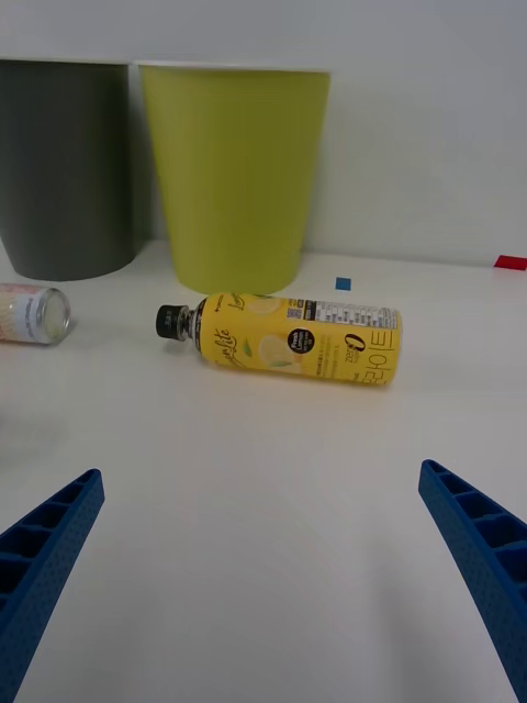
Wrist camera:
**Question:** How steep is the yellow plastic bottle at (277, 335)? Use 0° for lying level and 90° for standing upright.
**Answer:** 1°

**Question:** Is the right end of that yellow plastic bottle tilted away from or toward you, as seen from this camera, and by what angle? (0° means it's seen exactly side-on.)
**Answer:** Toward by 7°

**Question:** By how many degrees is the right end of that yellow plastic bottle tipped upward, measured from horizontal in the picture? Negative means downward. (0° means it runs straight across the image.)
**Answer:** -7

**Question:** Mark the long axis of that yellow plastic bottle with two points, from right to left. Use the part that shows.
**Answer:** (399, 350) and (156, 321)

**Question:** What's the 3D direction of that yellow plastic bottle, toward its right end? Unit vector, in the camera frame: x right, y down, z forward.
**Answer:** (0.98, 0.12, -0.14)

